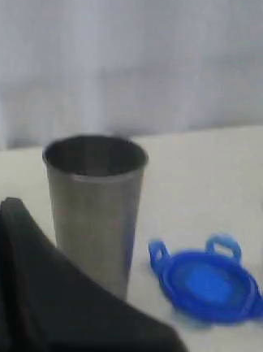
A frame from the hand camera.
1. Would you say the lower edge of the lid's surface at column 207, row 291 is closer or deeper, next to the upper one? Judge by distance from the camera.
closer
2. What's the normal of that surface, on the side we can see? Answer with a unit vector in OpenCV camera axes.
(0.05, -0.89, -0.46)
